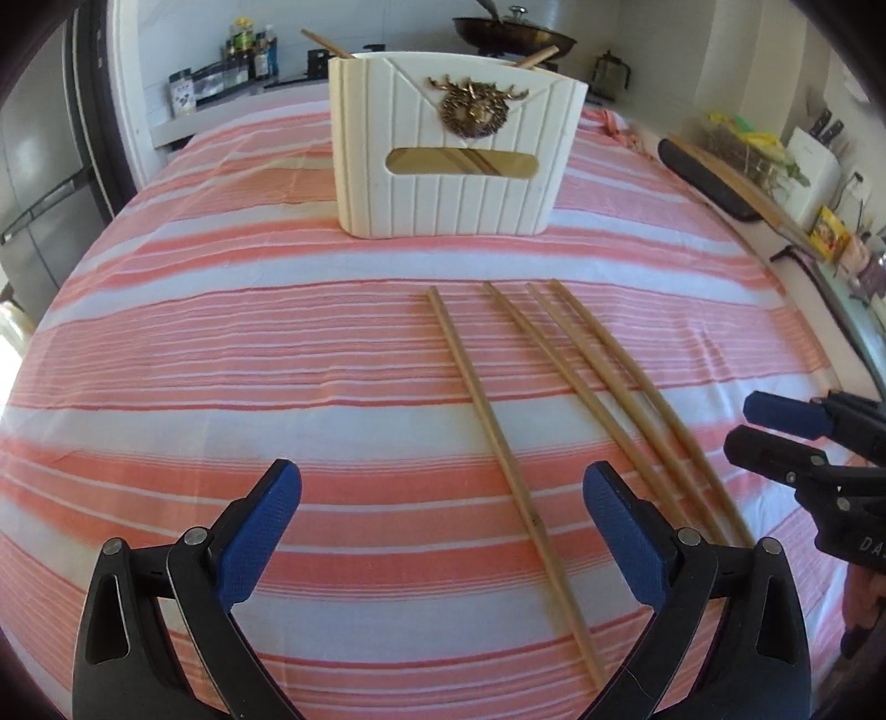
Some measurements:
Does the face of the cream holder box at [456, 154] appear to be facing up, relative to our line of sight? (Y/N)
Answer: N
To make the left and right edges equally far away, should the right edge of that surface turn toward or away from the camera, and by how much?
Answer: turn it toward the camera by 12°
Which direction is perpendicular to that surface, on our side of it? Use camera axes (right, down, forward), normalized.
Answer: (0.16, 0.81, -0.57)
